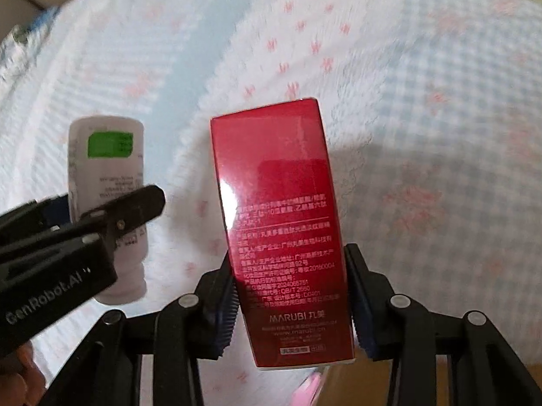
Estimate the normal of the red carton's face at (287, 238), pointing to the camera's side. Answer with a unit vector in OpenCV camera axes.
(-0.18, 0.06, -0.98)

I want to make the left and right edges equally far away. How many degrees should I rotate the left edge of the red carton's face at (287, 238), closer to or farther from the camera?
turn it closer to the camera by 7 degrees

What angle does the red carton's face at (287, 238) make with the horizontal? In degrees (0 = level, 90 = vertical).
12 degrees

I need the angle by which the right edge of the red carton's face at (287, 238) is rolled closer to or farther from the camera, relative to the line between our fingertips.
closer to the camera by 6 degrees

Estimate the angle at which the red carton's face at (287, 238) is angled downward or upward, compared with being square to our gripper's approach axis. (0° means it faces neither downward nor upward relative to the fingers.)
upward by 16 degrees

